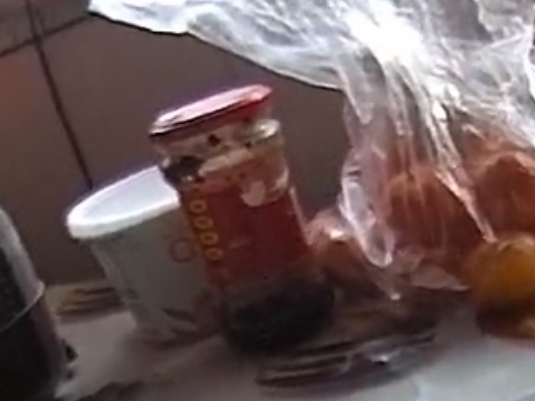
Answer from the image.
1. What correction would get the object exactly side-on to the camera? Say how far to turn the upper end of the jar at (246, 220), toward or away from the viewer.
Turn it away from the viewer by 14 deg.
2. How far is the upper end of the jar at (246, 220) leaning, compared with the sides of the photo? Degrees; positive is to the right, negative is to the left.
-18
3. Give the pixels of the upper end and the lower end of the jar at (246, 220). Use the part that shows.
(206, 96) and (287, 345)
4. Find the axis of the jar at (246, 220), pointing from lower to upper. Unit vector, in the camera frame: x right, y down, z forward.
[-0.30, -0.93, -0.23]
